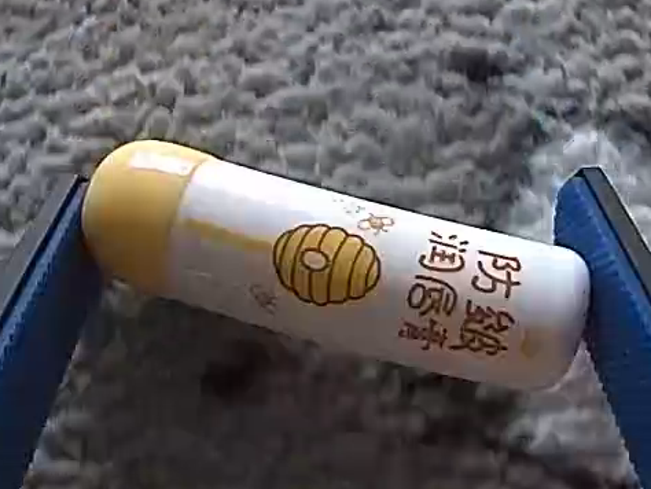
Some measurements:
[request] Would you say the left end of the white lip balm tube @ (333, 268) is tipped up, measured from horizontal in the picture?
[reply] yes
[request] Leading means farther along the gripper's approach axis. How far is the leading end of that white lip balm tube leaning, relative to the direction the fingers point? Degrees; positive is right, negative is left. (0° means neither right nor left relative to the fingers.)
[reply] -75
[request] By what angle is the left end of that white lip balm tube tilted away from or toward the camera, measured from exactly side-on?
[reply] away by 7 degrees
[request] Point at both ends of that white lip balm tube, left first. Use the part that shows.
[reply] (87, 189) and (583, 330)
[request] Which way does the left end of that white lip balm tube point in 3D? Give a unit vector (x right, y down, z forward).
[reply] x=-0.95, y=-0.28, z=0.13
